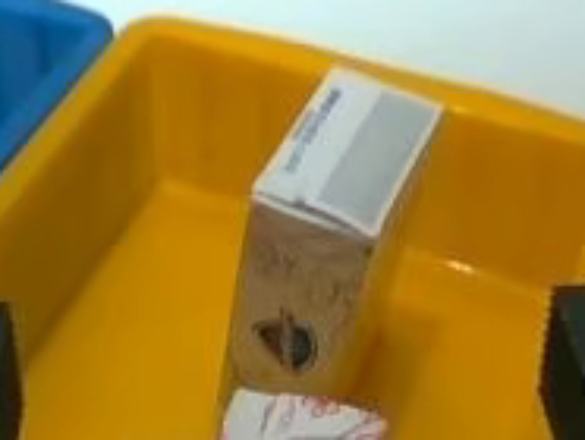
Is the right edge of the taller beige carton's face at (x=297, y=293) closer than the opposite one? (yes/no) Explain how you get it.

Normal (right, down, forward): (-0.38, 0.63, -0.68)
Result: yes

